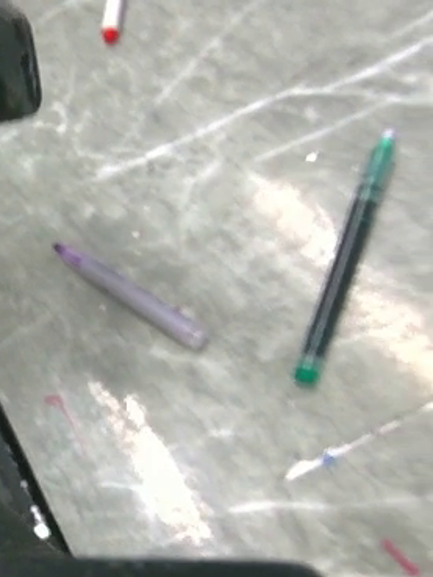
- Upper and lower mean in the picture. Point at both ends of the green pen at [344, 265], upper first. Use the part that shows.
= [392, 130] and [302, 385]
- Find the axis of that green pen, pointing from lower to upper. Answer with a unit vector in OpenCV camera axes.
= [0.28, -0.93, 0.25]
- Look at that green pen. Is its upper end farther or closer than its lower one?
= farther
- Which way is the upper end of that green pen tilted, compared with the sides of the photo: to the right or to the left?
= right
